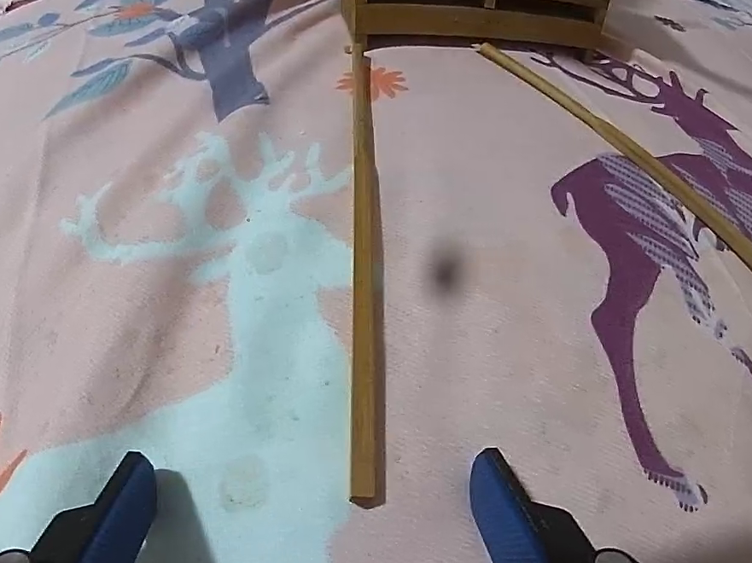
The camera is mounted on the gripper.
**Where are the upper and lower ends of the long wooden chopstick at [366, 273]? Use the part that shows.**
[359, 43] and [366, 505]

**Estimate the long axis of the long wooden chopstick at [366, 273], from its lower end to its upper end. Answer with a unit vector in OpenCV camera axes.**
[-0.02, -0.79, 0.61]

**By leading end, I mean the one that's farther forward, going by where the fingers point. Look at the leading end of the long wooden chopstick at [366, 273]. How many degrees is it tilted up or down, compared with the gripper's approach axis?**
42° up.

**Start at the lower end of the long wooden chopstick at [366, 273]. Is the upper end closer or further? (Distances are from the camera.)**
Further.

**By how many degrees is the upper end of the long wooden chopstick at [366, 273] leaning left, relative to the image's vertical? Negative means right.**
1

